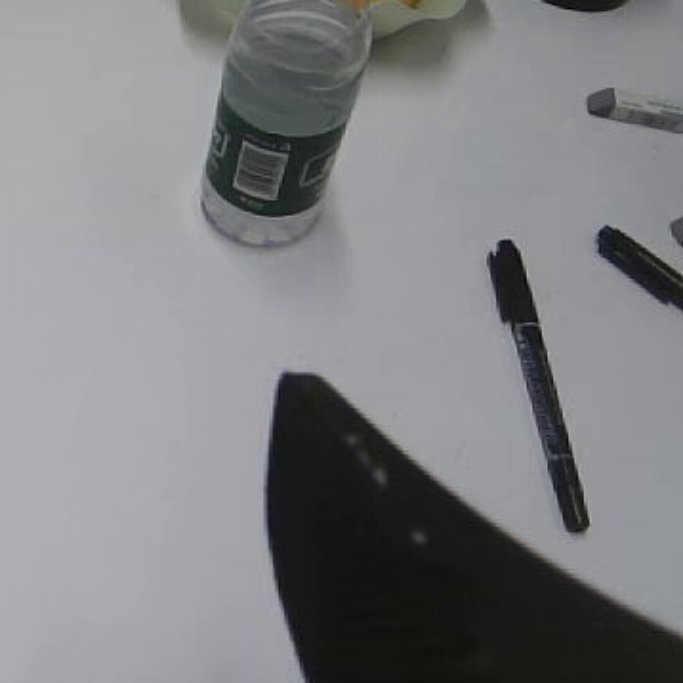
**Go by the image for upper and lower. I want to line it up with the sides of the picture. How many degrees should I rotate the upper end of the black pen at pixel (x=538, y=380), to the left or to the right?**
turn it right by 16°

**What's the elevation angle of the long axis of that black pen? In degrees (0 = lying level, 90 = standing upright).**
1°

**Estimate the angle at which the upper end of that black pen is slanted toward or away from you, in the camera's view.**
away by 30°

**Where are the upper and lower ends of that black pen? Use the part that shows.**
(x=497, y=241) and (x=581, y=531)

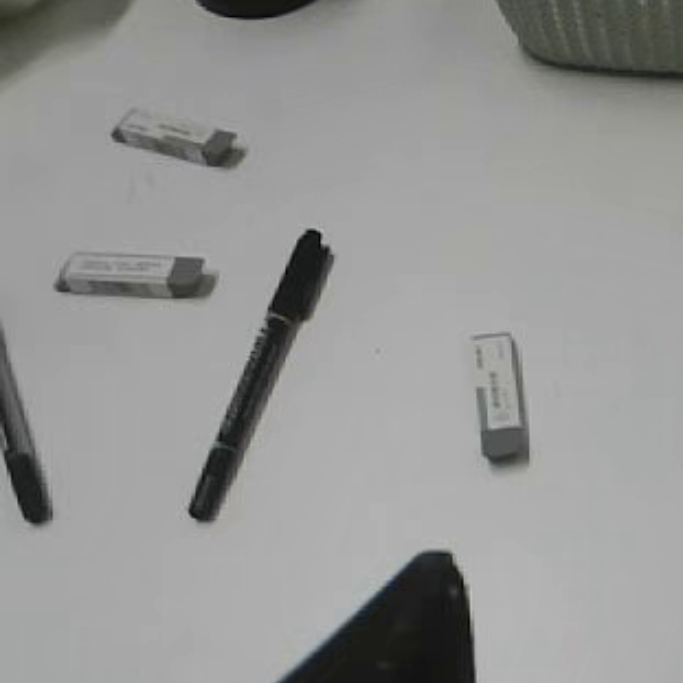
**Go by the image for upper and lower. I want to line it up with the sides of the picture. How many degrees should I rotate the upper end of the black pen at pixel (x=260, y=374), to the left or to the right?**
turn it left by 23°

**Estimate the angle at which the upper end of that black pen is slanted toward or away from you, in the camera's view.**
away by 30°

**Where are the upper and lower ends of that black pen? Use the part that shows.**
(x=320, y=233) and (x=198, y=519)

